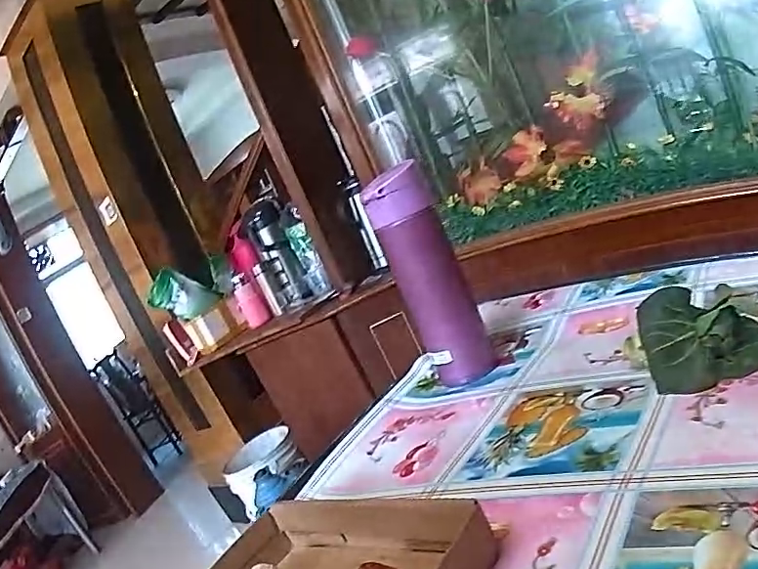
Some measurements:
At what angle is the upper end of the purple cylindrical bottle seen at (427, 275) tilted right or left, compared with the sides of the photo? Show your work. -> Ends: upper (385, 170); lower (470, 382)
Result: 22° left
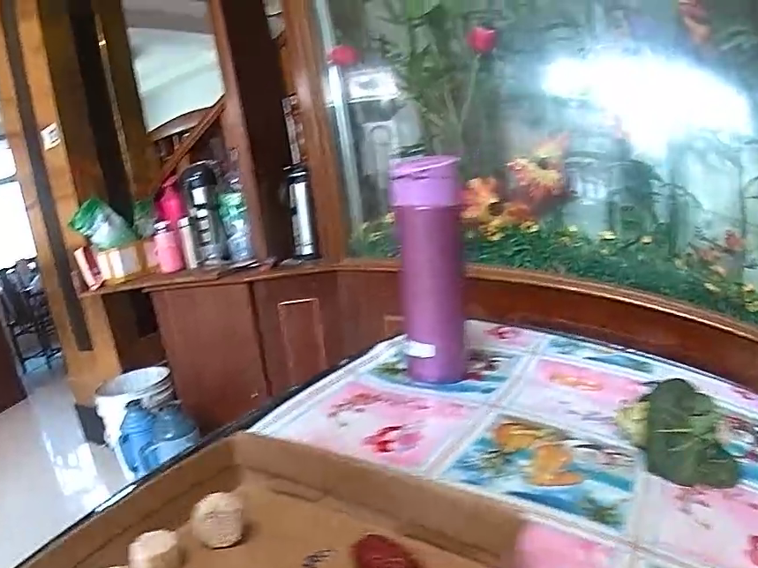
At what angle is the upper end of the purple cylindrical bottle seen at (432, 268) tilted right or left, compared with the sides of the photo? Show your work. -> Ends: upper (421, 155); lower (438, 382)
Result: 4° left
